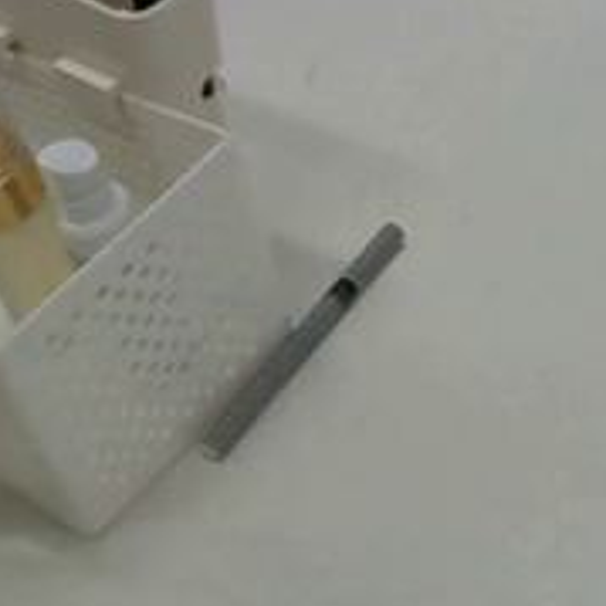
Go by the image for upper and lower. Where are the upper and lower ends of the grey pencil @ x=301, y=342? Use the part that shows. x=399, y=229 and x=206, y=454
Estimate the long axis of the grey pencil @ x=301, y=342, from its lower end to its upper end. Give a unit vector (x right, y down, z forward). [0.58, -0.67, 0.46]
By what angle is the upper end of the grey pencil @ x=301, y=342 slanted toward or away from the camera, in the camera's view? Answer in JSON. {"direction": "away", "degrees": 27}
